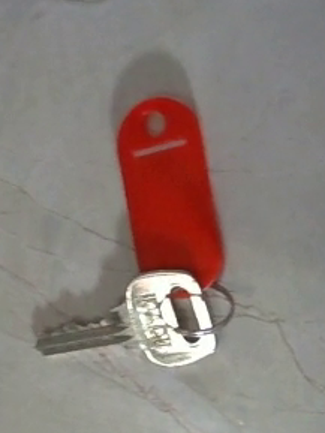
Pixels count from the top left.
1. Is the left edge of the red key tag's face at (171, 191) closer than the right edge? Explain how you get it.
Normal (right, down, forward): [-0.38, 0.02, -0.93]
Result: no
